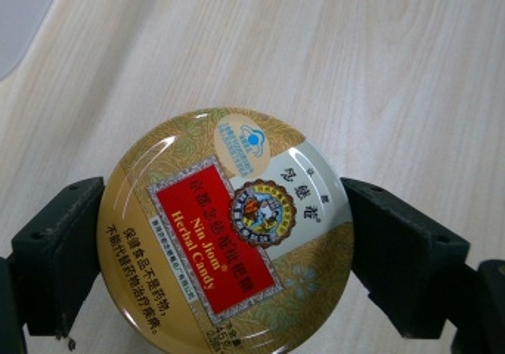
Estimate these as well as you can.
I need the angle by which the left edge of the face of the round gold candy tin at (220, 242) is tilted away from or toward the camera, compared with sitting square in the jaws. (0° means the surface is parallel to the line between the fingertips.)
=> 2 deg away
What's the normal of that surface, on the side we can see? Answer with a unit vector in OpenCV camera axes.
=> x=0.15, y=-0.06, z=-0.99
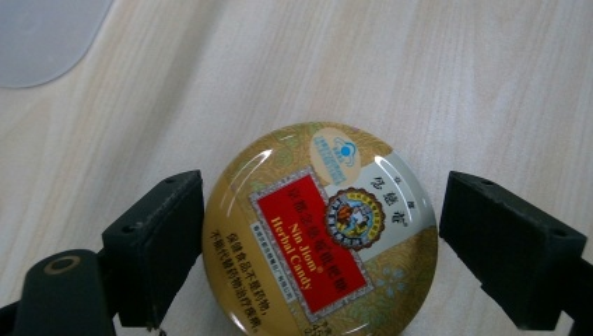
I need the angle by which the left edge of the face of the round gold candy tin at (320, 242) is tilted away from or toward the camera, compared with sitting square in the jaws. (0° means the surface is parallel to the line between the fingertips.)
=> 0 deg
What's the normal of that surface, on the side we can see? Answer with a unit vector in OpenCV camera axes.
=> x=0.01, y=-0.16, z=-0.99
